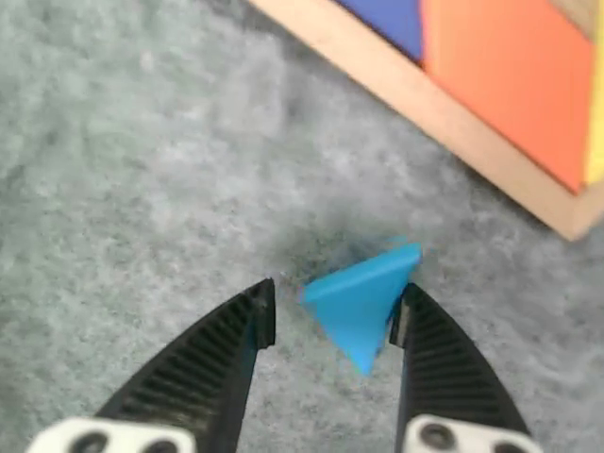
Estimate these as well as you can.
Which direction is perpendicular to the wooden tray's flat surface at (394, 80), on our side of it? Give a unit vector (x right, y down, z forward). x=-0.04, y=0.43, z=-0.90
